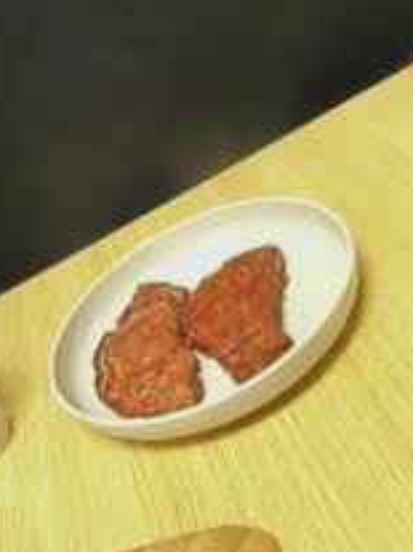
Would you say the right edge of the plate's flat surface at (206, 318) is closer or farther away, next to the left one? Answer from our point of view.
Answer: closer
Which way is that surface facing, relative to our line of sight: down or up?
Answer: up
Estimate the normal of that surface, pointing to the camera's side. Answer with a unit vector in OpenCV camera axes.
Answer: (-0.44, -0.74, -0.51)
